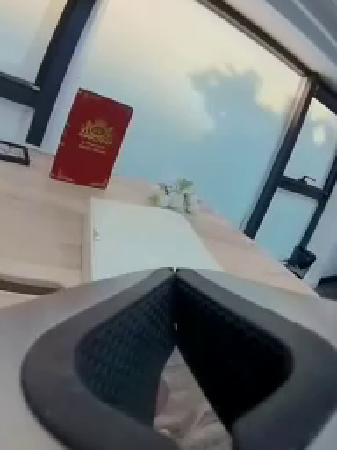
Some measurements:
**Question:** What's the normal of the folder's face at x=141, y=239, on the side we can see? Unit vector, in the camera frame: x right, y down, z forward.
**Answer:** (0.35, -0.85, -0.40)

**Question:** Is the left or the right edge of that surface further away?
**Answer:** Right

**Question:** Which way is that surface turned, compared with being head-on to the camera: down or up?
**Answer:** Up

